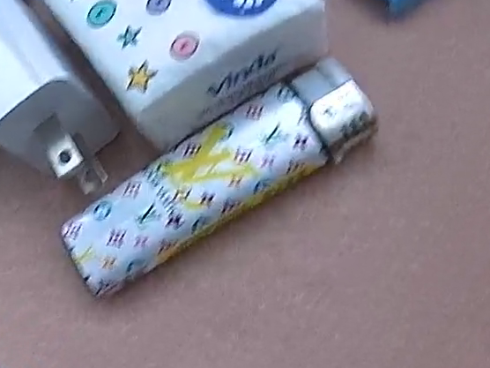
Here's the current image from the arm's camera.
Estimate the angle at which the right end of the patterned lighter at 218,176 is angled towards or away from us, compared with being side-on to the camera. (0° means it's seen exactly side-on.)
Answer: away from us by 2°
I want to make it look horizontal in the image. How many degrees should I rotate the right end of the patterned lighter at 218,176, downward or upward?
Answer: turn it downward by 33°
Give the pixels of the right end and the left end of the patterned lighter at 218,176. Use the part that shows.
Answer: 361,87 and 76,270
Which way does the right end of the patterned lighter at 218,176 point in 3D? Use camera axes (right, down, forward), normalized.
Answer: [0.84, -0.54, 0.07]
